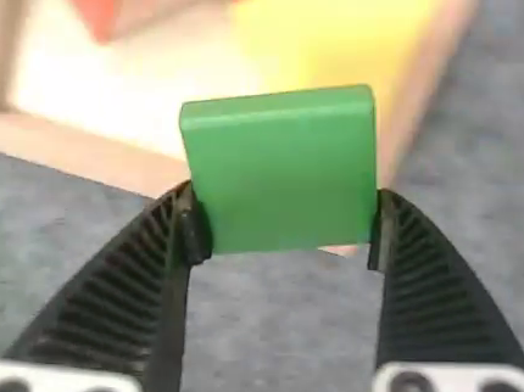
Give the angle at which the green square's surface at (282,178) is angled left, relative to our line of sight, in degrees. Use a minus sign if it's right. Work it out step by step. Normal (right, down, forward): [-0.06, 0.62, -0.78]
Result: 2
